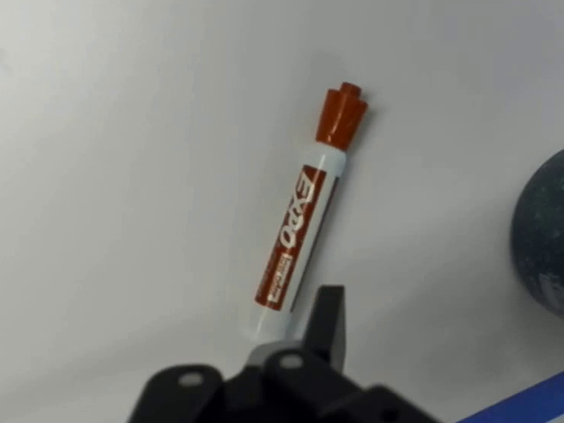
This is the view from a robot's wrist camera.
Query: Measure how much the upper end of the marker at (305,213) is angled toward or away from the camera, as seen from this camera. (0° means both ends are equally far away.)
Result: away by 2 degrees
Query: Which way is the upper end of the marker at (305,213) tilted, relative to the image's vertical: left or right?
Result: right
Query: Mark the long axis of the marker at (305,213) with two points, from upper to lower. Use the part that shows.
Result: (351,83) and (259,342)
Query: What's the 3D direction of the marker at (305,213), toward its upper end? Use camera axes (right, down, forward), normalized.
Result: [0.34, -0.94, 0.02]
